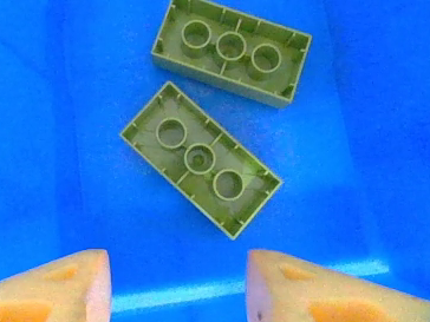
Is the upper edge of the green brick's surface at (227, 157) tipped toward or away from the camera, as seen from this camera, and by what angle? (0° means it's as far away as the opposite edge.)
Away by 5°.

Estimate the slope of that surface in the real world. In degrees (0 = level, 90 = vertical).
1°.

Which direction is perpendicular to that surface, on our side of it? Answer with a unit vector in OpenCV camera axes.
x=0.09, y=-0.07, z=-0.99

